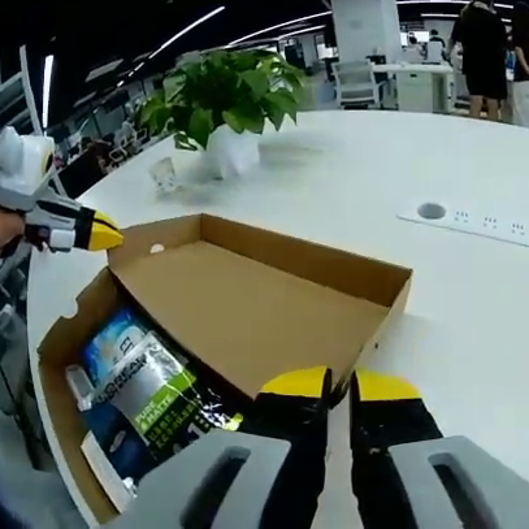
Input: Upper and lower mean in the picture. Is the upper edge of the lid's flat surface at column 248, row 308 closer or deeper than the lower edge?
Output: deeper
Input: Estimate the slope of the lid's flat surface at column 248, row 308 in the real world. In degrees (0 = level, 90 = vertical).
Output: 26°
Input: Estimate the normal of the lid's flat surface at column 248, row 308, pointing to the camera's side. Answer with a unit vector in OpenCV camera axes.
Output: (0.02, -0.92, -0.39)
